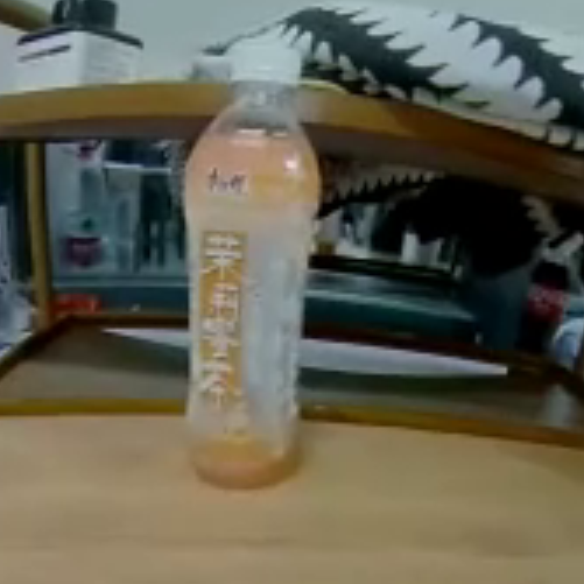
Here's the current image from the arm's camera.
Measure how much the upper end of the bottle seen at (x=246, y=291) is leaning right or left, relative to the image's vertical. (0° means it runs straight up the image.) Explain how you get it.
Ends: upper (x=269, y=83); lower (x=241, y=484)
Result: 4° right
